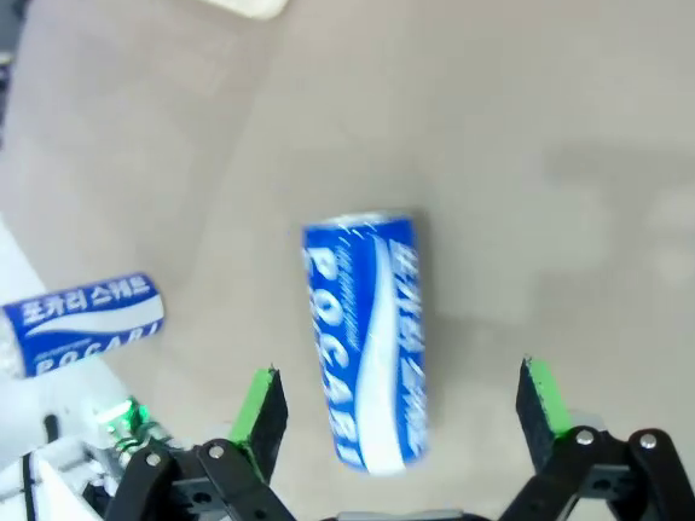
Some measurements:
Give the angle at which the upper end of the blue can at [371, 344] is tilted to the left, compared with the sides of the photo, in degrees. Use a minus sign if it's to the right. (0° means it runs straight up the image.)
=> 6
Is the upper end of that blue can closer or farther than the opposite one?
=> Closer
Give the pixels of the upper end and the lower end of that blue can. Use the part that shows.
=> [359, 214] and [385, 474]
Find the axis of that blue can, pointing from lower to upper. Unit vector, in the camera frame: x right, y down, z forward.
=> (-0.09, -0.98, -0.17)
